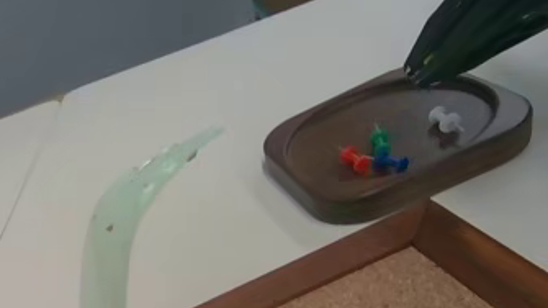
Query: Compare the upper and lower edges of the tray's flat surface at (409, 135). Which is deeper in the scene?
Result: upper
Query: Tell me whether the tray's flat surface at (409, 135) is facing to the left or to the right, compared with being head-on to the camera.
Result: left
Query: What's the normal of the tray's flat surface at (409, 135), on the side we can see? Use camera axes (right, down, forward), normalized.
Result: x=-0.21, y=-0.86, z=-0.46
